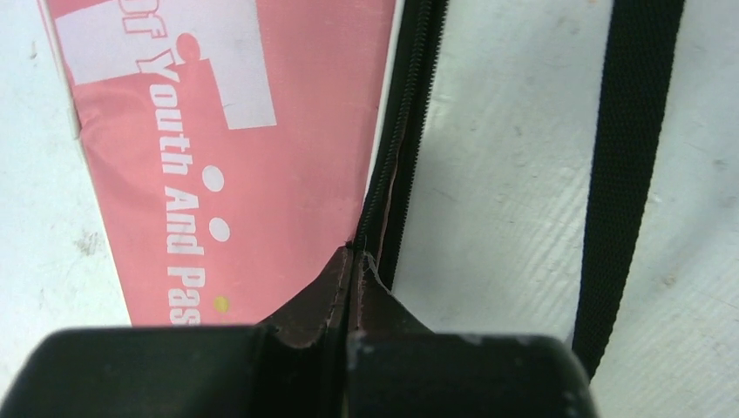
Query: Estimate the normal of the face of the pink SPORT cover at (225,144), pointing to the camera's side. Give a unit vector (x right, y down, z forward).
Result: (-0.25, 0.28, -0.93)
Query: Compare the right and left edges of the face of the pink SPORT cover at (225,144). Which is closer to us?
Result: the right edge
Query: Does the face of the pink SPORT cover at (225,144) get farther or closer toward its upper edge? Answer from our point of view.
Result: closer
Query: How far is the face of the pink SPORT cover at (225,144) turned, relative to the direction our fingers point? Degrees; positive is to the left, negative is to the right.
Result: 17
